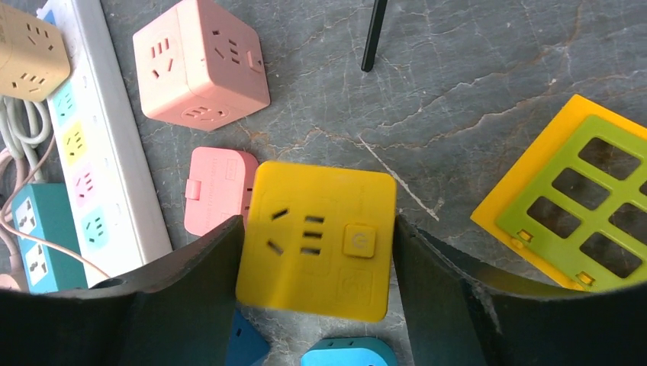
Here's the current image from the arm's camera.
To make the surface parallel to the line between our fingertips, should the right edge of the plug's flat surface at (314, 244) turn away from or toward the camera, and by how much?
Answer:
Turn it away from the camera by 3°.
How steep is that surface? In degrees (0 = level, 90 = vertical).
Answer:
27°.
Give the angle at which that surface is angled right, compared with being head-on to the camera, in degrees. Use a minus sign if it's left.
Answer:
-4
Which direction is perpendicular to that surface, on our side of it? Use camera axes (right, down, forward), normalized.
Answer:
x=-0.05, y=-0.25, z=-0.97
